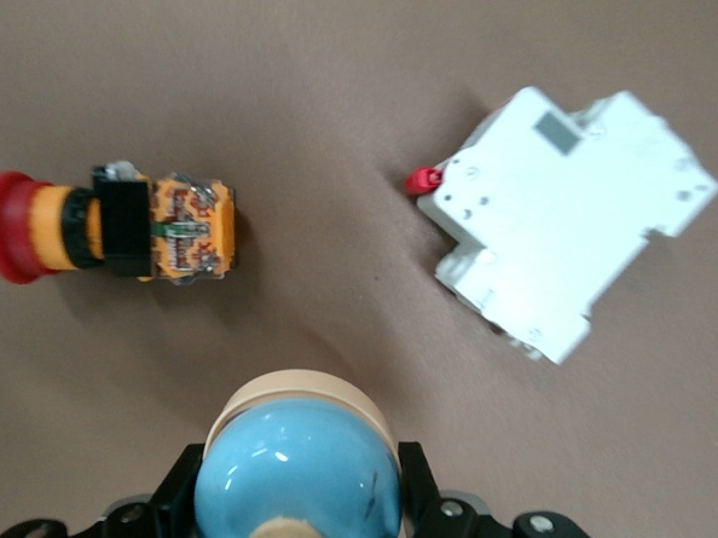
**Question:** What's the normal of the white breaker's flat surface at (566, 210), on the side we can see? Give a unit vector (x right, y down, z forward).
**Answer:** x=0.04, y=0.09, z=-0.99

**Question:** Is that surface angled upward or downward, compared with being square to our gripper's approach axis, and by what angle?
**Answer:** Down by 2 deg.

